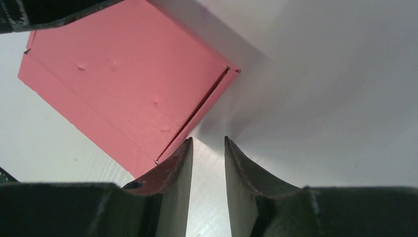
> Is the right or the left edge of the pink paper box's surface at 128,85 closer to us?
The right edge.
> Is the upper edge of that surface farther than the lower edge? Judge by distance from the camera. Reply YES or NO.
NO
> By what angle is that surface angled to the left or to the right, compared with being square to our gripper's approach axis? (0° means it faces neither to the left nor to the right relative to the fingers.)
To the left by 19°.
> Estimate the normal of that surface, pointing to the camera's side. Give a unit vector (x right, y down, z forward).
x=-0.27, y=0.28, z=-0.92
